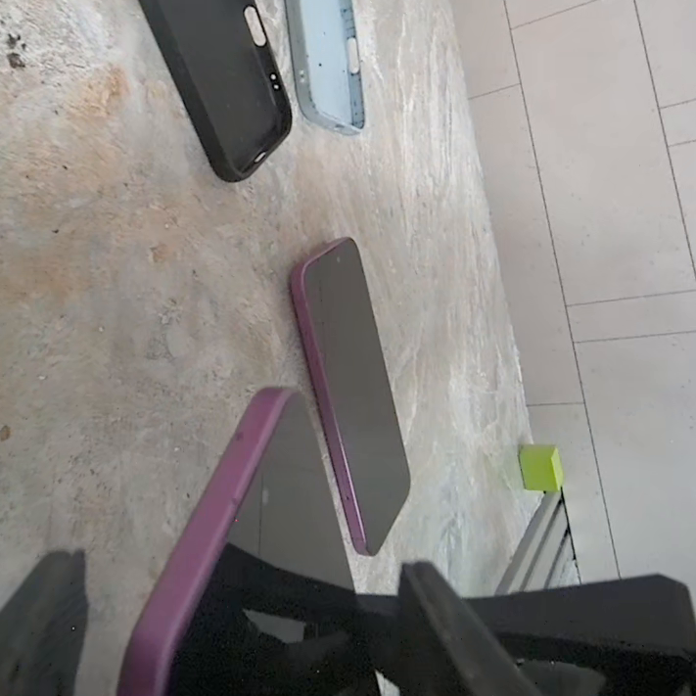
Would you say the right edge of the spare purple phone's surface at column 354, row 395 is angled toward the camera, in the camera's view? No.
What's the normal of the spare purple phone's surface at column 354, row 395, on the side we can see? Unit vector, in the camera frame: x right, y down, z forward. [0.89, -0.08, -0.45]
